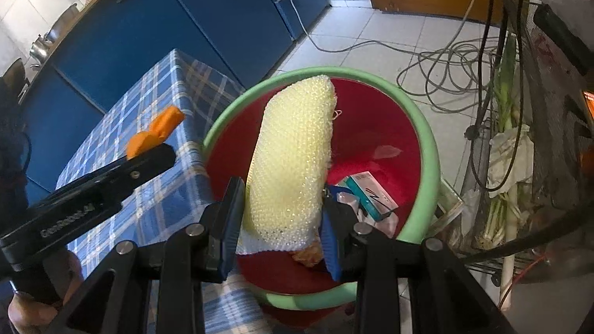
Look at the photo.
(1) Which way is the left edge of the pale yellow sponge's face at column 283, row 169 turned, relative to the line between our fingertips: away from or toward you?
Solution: Away
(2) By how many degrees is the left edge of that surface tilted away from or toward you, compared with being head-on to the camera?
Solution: 29 deg away
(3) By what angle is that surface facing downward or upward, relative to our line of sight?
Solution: 17 deg up
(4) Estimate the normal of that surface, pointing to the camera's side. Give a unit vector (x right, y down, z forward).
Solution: [-0.42, -0.26, -0.87]
